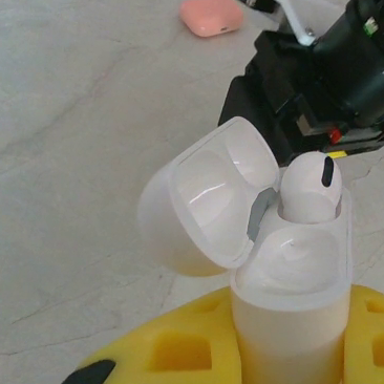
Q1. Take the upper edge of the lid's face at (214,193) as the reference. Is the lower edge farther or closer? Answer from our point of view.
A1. closer

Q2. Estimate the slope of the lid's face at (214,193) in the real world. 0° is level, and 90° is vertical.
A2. 18°

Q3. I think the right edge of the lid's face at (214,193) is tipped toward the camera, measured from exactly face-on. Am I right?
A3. no

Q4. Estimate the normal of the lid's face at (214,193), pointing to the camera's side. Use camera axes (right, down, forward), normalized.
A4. [0.40, -0.46, -0.79]

